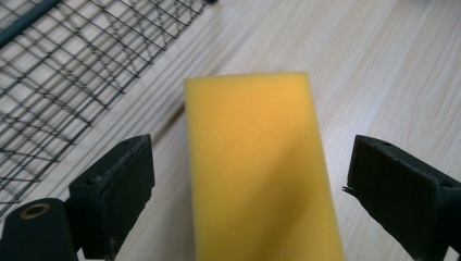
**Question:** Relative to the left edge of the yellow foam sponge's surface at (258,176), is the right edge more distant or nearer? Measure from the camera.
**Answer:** more distant

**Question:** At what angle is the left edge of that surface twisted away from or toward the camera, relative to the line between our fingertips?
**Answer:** toward by 5°

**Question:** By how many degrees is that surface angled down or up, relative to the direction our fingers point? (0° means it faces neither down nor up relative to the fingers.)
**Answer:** up by 32°

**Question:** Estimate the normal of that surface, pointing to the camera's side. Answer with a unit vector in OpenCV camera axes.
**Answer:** (0.09, -0.24, -0.97)

